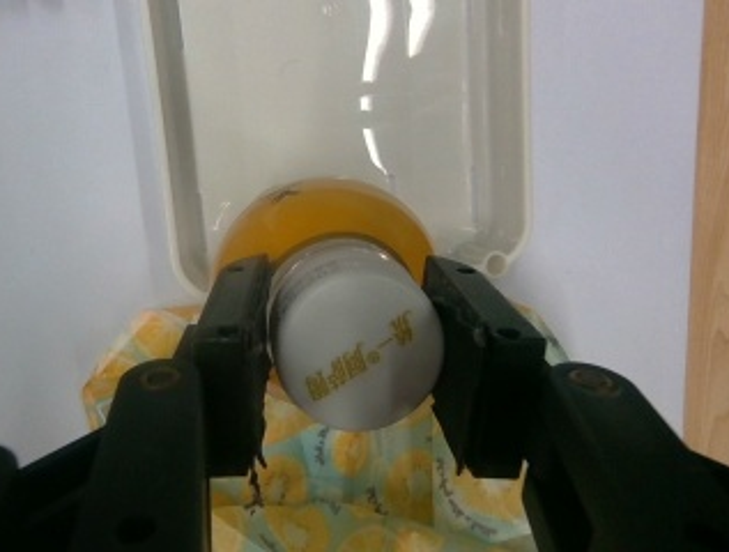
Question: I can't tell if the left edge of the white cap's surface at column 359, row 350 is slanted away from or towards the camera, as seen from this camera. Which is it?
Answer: towards

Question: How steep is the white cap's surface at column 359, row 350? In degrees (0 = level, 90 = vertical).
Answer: 6 deg

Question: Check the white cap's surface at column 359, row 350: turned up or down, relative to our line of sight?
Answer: down

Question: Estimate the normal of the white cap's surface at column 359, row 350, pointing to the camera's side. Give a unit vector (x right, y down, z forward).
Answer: (0.18, 0.13, -0.97)

